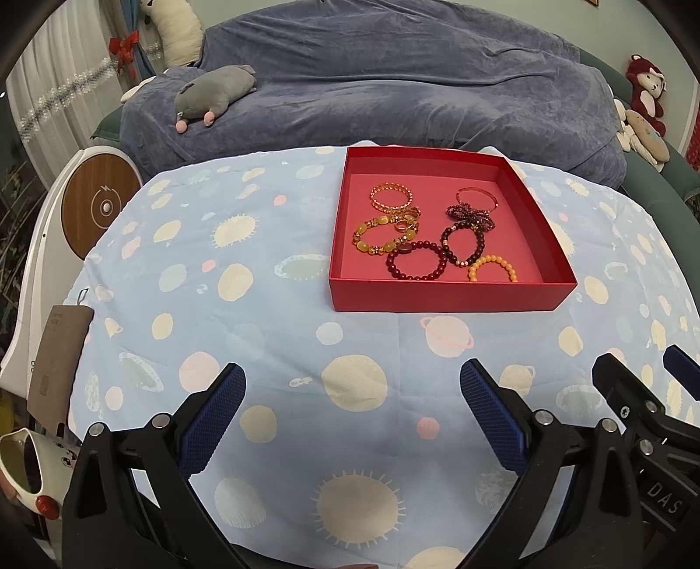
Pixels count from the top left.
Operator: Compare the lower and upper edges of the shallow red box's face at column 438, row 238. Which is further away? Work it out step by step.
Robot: Normal (right, down, forward): x=-0.06, y=-0.58, z=-0.82
Result: The upper edge.
